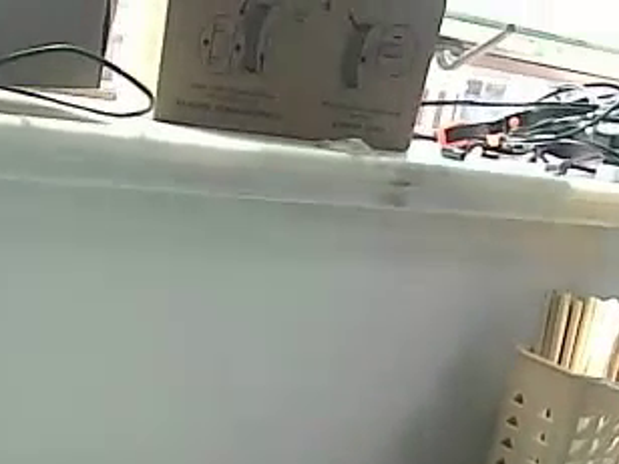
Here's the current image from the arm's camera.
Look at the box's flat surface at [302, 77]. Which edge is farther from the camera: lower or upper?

lower

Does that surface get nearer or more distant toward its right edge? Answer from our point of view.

more distant

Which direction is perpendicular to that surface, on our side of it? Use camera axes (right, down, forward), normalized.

[0.55, 0.25, -0.80]

